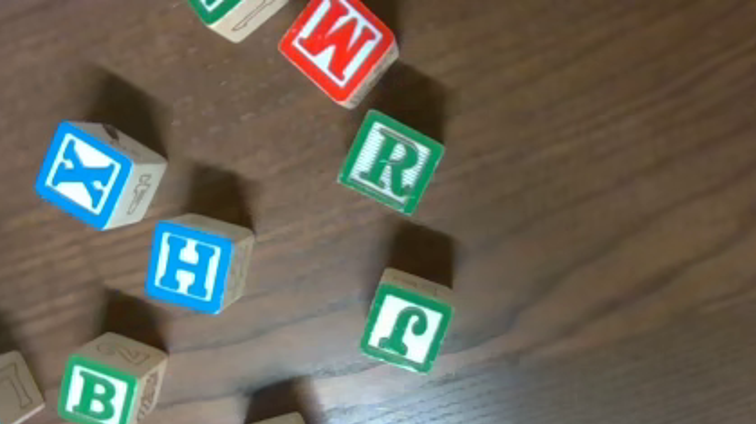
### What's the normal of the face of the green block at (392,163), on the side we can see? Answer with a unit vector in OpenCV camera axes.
[-0.09, 0.08, -0.99]

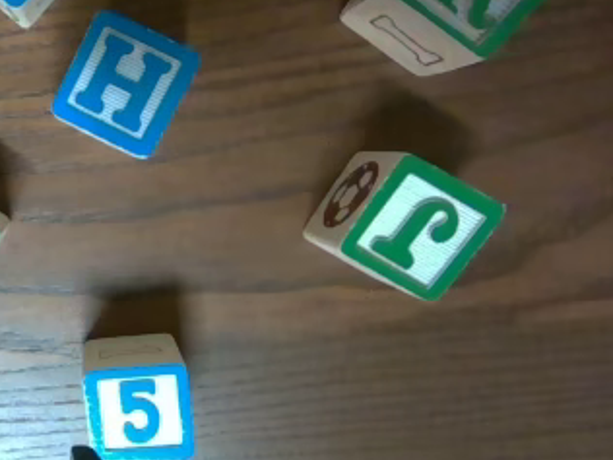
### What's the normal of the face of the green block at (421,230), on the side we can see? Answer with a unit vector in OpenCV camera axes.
[0.30, 0.12, -0.95]

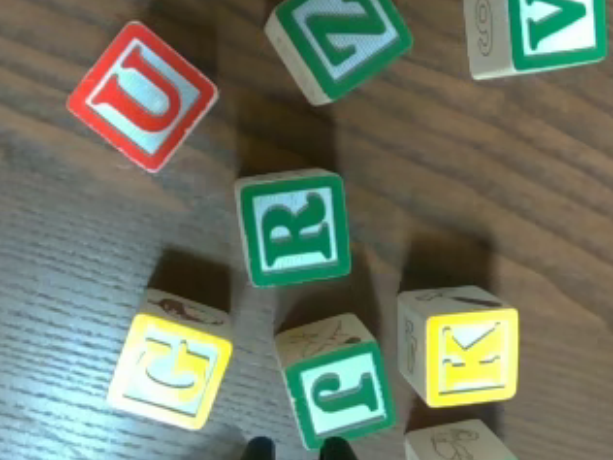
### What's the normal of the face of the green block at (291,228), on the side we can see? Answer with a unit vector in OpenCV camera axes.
[0.14, 0.15, -0.98]

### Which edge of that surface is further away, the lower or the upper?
Lower.

